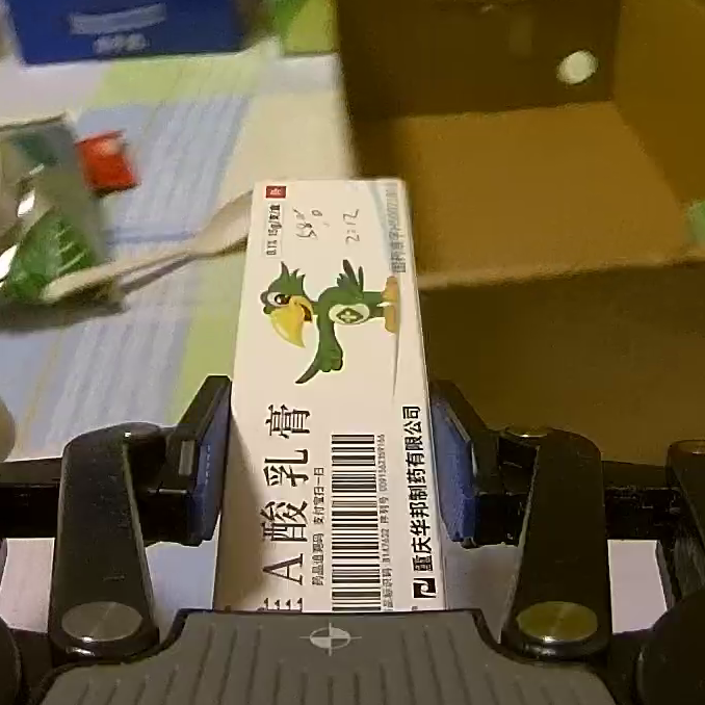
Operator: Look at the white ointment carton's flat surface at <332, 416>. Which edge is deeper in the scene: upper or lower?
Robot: the upper edge
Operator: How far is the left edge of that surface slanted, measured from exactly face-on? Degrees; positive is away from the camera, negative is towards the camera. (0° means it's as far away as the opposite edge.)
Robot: 1
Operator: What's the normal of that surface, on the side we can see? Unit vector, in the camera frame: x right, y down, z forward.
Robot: x=0.00, y=-0.59, z=-0.81
